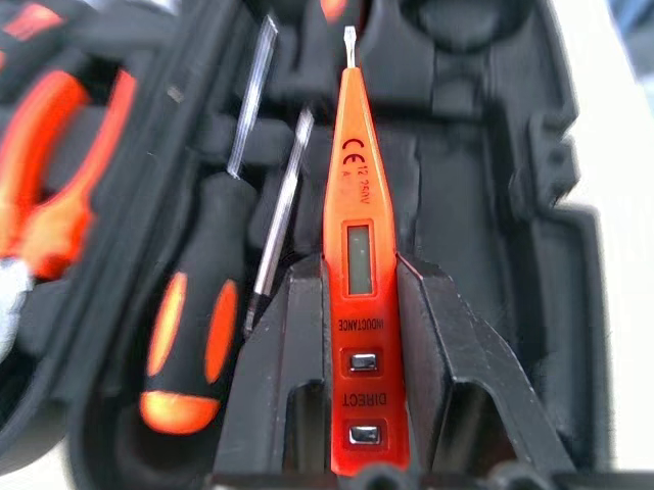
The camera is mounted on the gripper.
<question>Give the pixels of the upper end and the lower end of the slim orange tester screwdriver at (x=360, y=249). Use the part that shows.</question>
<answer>(x=348, y=27) and (x=372, y=475)</answer>
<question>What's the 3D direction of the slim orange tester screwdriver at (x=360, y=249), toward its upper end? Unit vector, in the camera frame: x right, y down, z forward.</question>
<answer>[-0.02, -0.94, 0.34]</answer>
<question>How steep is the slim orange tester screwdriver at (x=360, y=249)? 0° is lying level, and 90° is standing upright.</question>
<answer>9°</answer>
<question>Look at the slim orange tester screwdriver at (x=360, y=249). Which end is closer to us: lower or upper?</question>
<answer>lower</answer>
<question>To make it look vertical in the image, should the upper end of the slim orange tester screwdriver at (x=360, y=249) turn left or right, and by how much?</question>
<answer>turn it 3° right</answer>
